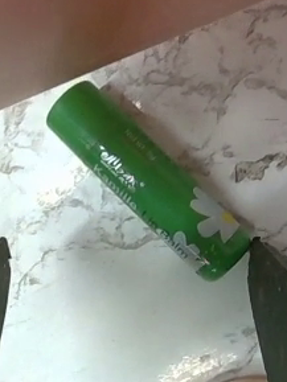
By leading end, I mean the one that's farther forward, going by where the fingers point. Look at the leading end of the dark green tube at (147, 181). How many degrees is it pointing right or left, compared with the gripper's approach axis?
46 degrees left
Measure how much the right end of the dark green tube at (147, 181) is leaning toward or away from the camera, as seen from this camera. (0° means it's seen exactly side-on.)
13 degrees toward the camera
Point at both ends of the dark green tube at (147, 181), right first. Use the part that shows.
(232, 265) and (61, 96)
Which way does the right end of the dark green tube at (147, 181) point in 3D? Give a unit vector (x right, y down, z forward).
[0.69, 0.69, -0.20]
